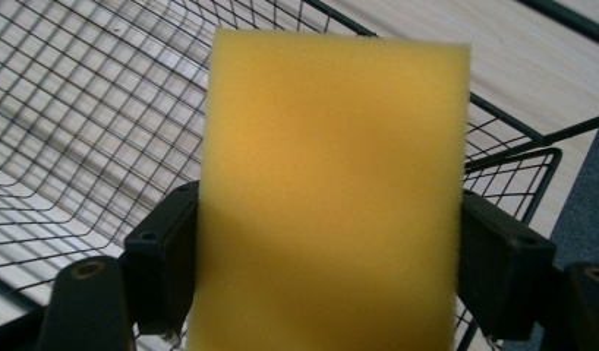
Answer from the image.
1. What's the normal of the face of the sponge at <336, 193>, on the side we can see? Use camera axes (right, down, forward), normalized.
[0.03, 0.00, -1.00]
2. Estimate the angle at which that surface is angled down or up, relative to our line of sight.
down by 3°
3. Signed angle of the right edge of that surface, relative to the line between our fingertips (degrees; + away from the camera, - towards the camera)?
-1
